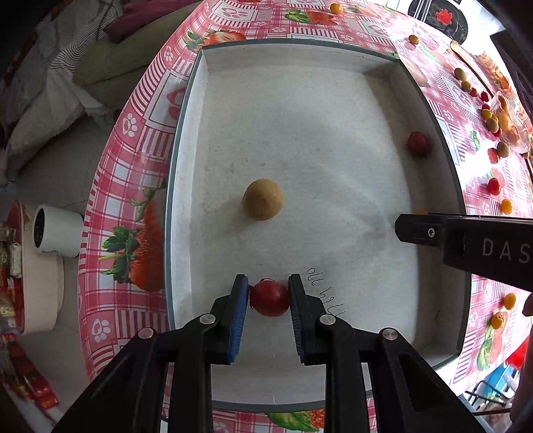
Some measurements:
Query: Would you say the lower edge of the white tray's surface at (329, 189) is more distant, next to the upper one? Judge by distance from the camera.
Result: nope
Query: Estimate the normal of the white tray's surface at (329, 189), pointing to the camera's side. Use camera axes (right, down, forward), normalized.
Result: [-0.04, -0.22, -0.98]
